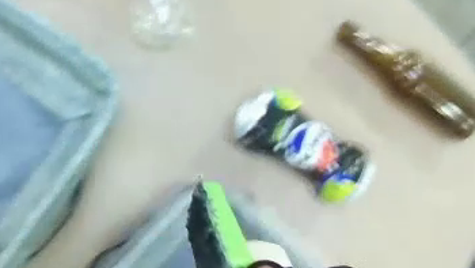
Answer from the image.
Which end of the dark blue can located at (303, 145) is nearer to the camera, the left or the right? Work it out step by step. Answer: Ends: right (364, 189); left (241, 102)
Axis, left to right (right, down, forward): [0.81, 0.53, 0.25]
Result: Left
